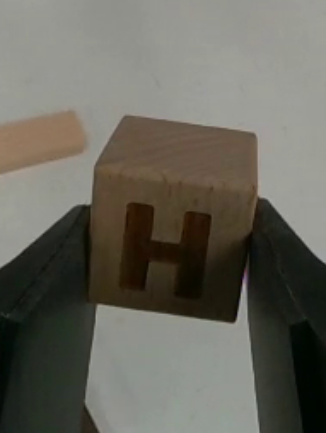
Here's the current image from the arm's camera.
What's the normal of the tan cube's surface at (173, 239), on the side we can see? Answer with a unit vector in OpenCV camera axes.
(-0.12, 0.44, -0.89)
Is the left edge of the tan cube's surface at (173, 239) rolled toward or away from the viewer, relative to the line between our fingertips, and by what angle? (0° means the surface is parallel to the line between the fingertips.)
Away from the viewer by 4 degrees
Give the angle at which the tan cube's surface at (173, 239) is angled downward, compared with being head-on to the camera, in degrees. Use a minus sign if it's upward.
29
